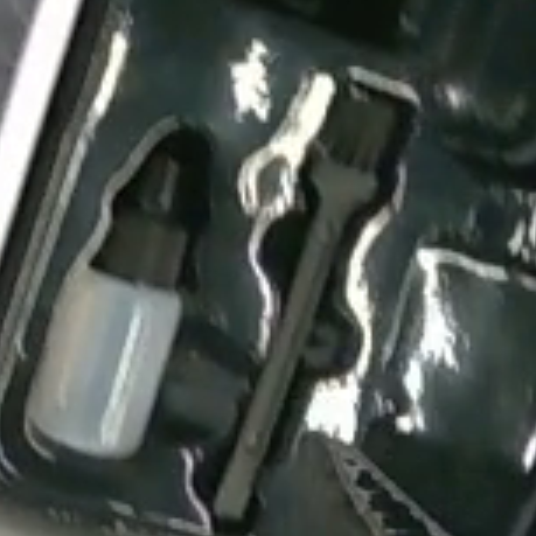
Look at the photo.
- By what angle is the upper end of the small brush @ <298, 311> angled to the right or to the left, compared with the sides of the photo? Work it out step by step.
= Ends: upper <370, 93>; lower <227, 526>
Result: 18 deg right
